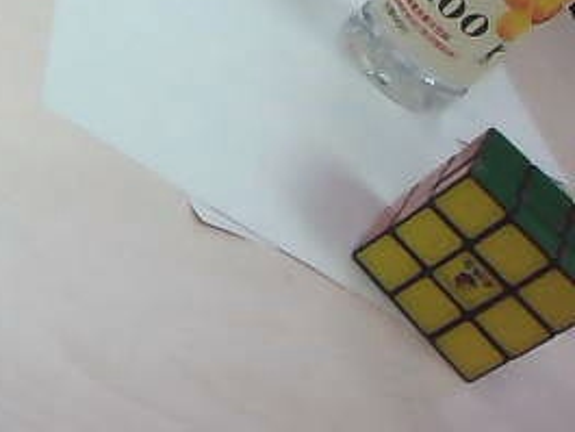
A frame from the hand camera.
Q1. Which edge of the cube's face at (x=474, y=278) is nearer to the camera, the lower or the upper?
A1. Upper

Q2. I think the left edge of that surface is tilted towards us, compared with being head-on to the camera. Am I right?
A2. No

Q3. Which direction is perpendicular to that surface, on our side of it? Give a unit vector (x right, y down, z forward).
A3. x=-0.35, y=0.34, z=-0.87

